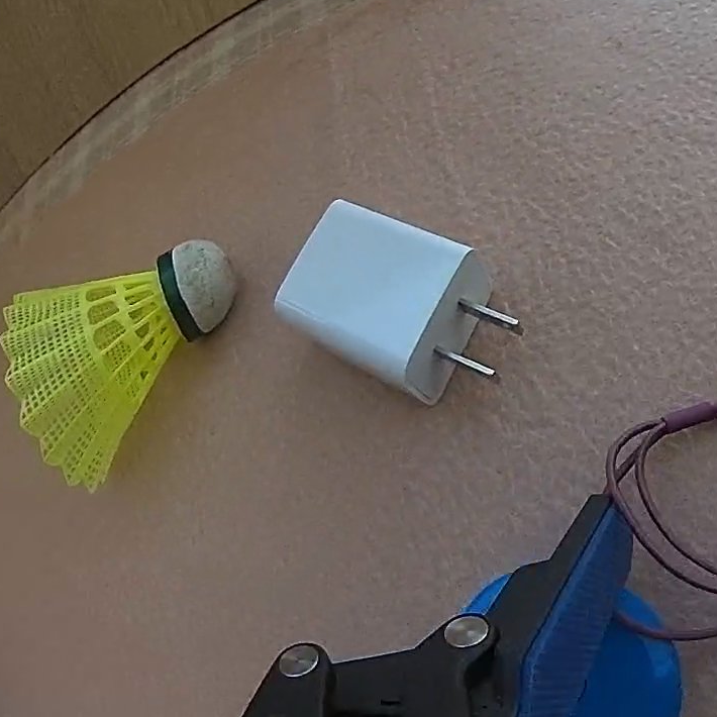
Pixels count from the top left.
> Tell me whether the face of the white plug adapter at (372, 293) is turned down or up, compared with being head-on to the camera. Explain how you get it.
Normal (right, down, forward): [-0.46, -0.32, -0.83]
Result: up
